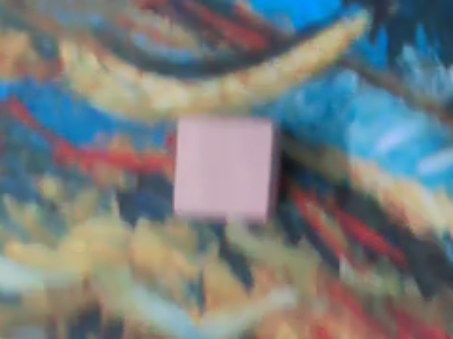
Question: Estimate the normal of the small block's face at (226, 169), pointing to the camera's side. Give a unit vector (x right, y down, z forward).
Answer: [-0.16, 0.09, -0.98]

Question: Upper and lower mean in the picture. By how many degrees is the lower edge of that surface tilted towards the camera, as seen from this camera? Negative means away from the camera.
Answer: -6

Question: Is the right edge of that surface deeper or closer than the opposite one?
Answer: closer

